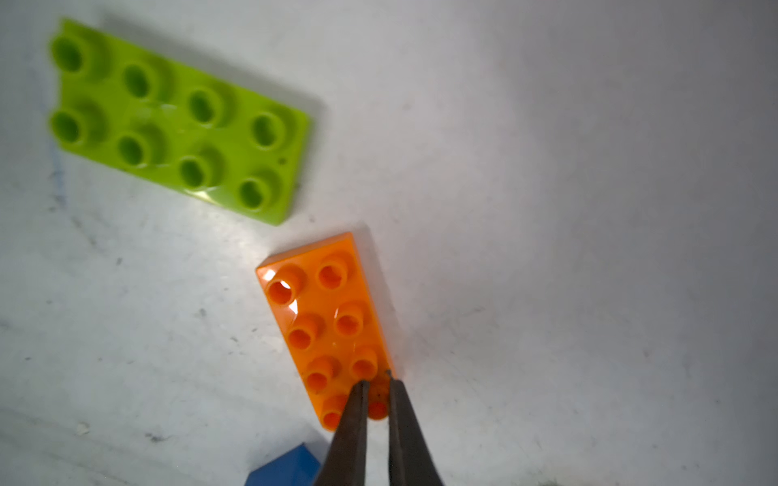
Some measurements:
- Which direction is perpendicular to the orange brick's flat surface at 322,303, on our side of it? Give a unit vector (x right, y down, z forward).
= x=0.06, y=0.22, z=-0.97
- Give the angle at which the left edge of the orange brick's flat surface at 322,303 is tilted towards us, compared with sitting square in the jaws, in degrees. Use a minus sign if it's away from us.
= 2
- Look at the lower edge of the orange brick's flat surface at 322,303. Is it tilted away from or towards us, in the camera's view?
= Away from us
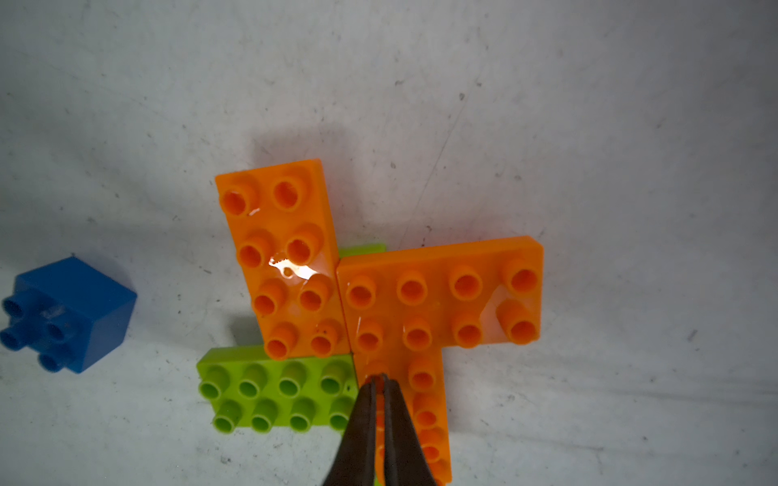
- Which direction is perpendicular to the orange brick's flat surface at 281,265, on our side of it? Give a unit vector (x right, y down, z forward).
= x=-0.07, y=0.32, z=-0.94
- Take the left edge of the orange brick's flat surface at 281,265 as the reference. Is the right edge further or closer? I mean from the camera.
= Closer
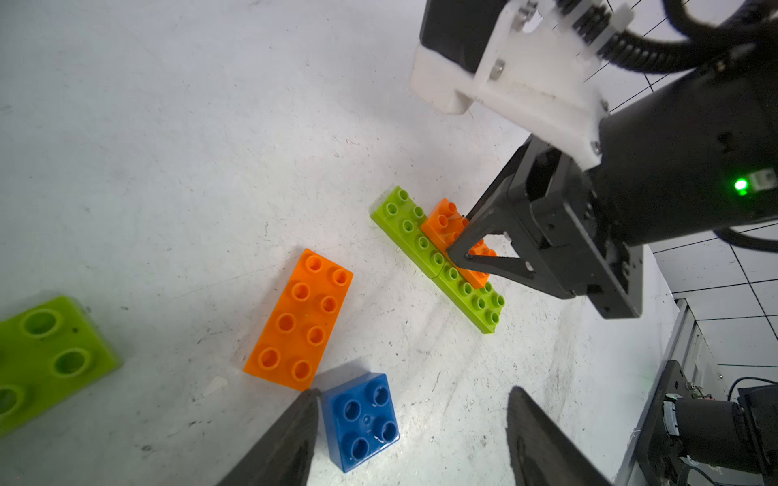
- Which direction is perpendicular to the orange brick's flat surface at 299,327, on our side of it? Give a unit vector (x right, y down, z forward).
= x=0.50, y=-0.30, z=-0.81
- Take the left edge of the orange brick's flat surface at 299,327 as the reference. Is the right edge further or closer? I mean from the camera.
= Further
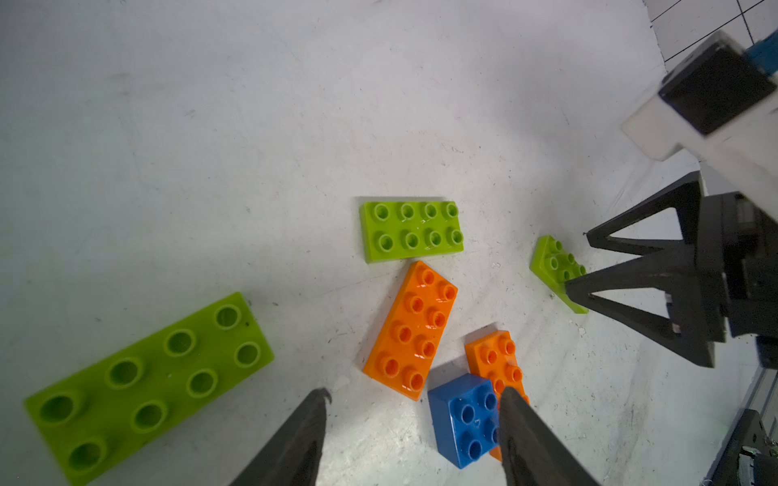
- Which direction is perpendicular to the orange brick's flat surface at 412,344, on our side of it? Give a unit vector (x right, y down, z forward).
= x=0.44, y=-0.20, z=-0.88
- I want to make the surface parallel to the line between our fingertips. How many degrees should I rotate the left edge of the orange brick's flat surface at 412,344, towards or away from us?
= Turn it away from us by 28 deg
